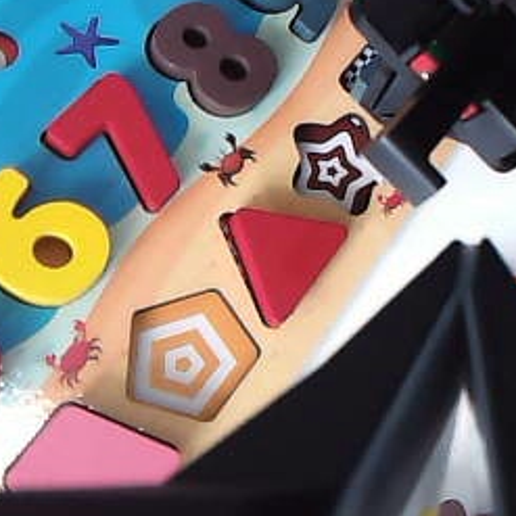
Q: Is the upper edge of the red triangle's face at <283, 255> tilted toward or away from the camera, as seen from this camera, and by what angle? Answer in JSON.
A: {"direction": "away", "degrees": 12}
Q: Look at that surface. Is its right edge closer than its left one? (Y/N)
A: N
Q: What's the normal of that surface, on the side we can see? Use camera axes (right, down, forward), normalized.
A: (0.29, -0.20, -0.94)
